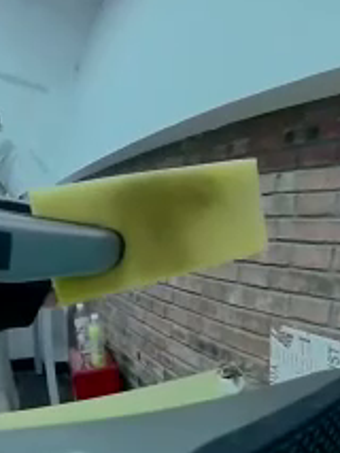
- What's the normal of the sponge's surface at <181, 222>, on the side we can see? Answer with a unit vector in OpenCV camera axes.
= (0.10, 0.09, -0.99)
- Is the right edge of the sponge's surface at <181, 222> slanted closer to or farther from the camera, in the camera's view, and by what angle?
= farther from the camera by 8 deg
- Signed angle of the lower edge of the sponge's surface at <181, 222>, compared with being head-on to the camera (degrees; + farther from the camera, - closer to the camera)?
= 5
